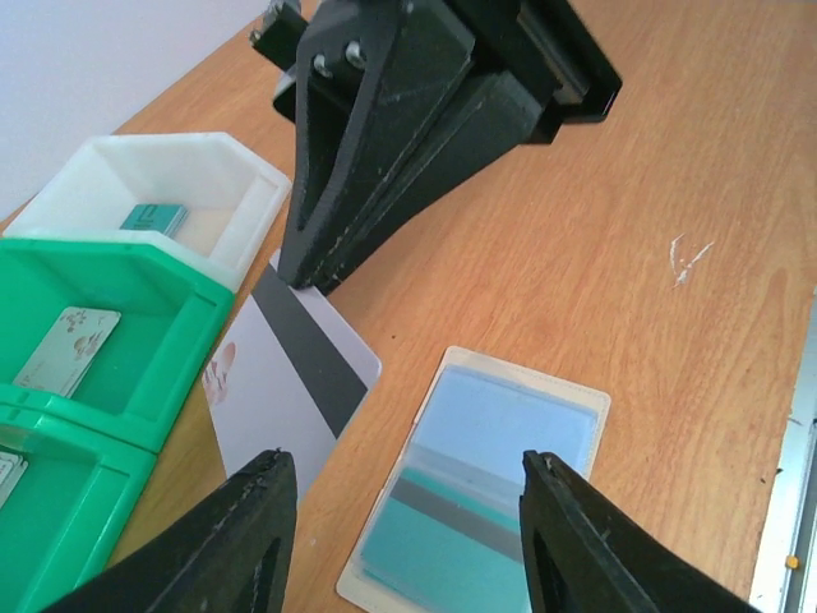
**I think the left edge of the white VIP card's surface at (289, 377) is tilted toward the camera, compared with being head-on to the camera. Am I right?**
no

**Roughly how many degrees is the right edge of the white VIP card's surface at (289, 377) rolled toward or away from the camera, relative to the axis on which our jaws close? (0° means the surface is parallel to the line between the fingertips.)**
45 deg toward

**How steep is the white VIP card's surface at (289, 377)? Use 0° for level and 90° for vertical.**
35 deg

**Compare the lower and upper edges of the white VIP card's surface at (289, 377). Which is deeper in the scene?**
upper

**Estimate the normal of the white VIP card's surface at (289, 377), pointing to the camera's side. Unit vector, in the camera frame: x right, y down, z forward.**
(-0.70, -0.36, -0.61)

